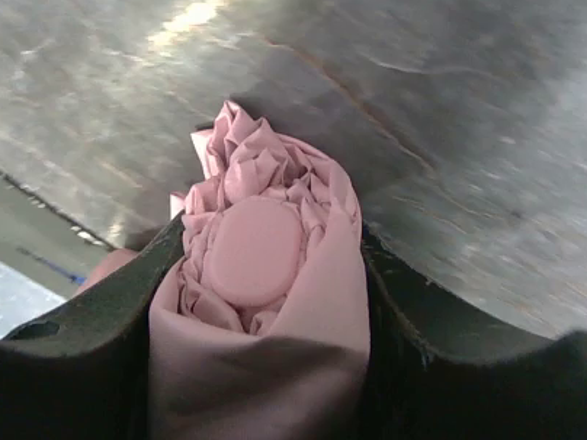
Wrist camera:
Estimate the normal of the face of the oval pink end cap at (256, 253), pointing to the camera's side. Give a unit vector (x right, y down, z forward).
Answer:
(-0.04, -0.50, -0.86)
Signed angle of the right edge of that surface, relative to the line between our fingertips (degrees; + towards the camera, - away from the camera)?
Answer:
4
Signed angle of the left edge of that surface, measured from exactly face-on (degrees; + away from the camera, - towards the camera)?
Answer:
6
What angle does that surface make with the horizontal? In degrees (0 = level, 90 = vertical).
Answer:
89°
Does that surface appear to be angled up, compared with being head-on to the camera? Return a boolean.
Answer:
True
